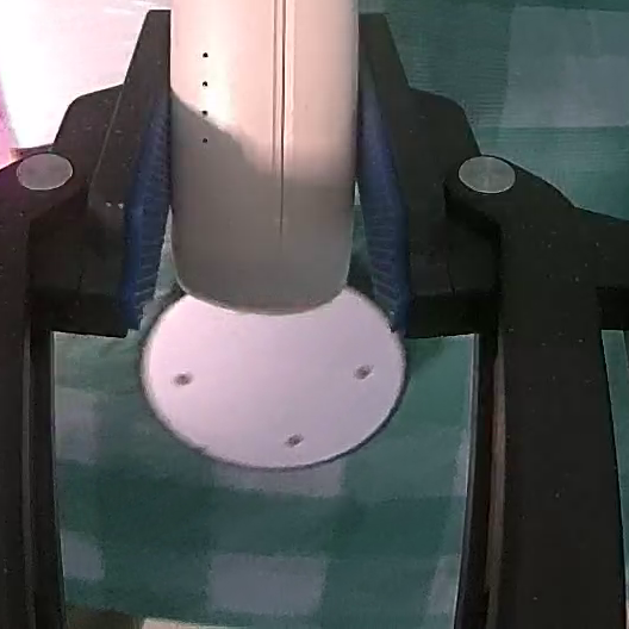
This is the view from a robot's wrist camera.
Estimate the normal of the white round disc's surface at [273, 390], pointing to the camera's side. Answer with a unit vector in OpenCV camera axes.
x=0.02, y=0.43, z=-0.90
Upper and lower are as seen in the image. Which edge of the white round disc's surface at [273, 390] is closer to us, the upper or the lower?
Upper
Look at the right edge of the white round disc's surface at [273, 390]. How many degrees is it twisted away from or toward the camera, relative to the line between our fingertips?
3° toward
